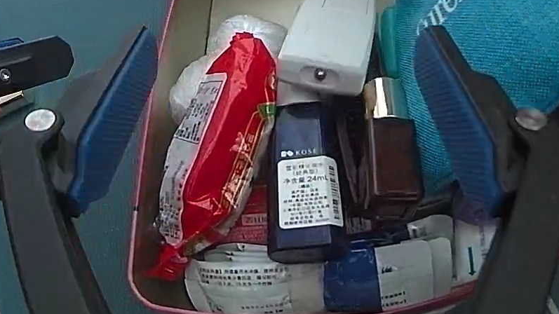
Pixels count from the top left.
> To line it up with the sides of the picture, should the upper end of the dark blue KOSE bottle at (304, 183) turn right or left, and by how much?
Turn it 1° left
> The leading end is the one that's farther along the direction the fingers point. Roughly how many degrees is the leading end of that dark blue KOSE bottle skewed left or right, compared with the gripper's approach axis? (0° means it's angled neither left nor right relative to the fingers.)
2° right
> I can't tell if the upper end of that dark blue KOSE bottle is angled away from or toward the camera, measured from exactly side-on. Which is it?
Away from the camera
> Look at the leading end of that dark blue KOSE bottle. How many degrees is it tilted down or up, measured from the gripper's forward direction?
13° up
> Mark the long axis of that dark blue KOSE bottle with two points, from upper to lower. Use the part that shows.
(304, 101) and (303, 263)
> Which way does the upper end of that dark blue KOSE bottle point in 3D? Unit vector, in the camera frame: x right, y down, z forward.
[0.04, -0.86, 0.51]
